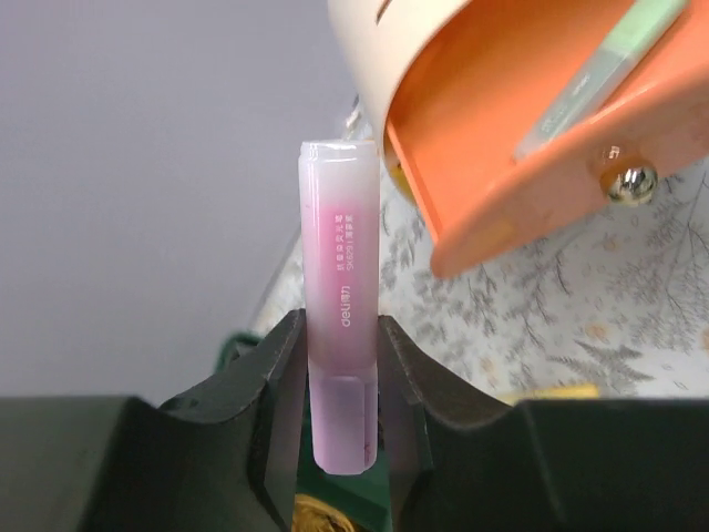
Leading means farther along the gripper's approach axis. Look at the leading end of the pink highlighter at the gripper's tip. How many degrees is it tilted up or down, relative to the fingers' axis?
Up by 58°
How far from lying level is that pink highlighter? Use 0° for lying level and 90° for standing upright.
33°
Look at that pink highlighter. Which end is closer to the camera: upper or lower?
The upper end
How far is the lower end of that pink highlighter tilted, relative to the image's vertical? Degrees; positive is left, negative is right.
-1
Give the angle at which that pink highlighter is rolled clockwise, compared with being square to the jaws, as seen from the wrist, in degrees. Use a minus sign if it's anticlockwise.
-2
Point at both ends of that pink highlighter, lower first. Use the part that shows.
(345, 474) and (337, 141)
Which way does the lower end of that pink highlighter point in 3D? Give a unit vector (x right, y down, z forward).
(0.01, 0.95, 0.31)
